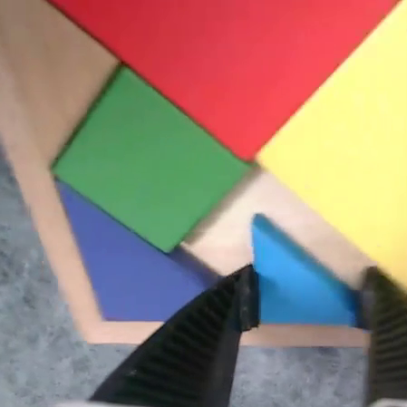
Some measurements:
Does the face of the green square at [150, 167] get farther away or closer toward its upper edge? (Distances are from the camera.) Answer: closer
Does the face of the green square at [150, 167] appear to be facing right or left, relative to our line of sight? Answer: left
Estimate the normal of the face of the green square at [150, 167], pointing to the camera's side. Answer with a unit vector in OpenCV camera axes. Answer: (-0.27, 0.47, -0.84)
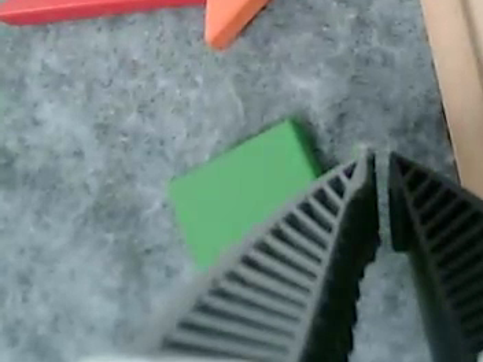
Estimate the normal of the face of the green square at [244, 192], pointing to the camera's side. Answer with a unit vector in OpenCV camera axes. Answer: (-0.47, -0.06, -0.88)
